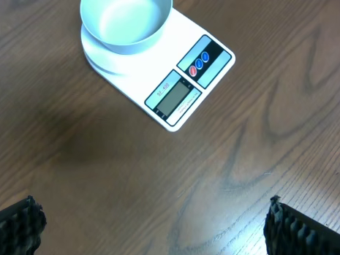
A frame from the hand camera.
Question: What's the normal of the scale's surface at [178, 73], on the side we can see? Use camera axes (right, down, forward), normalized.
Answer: (0.10, -0.14, -0.98)

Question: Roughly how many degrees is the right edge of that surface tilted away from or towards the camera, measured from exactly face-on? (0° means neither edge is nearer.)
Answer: 8 deg away.

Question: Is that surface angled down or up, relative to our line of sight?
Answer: Up.

